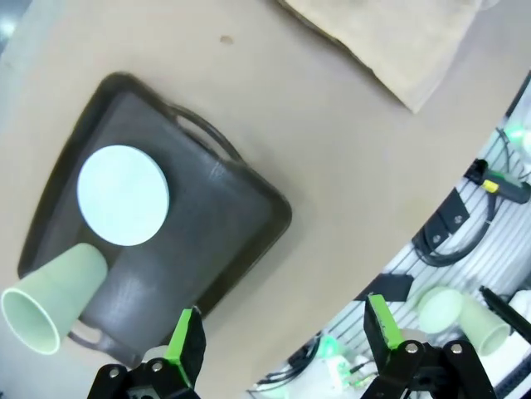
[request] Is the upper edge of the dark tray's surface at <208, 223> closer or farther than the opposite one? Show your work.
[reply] Normal (right, down, forward): x=0.02, y=0.26, z=-0.97
Result: Closer
